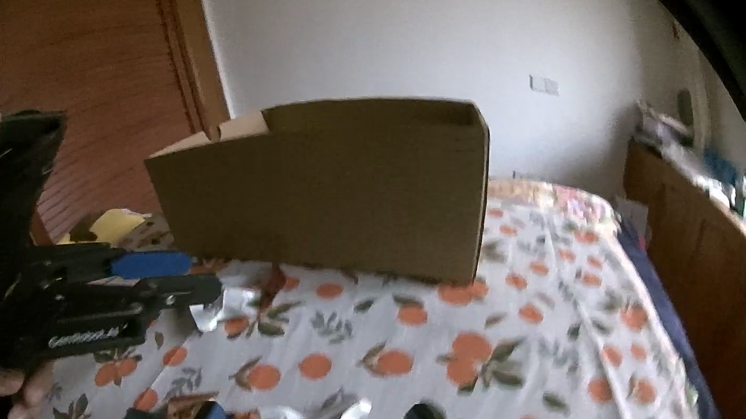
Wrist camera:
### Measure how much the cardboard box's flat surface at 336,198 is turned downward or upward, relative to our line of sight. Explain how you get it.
Normal (right, down, forward): (-0.24, 0.44, -0.86)
Result: downward by 26 deg

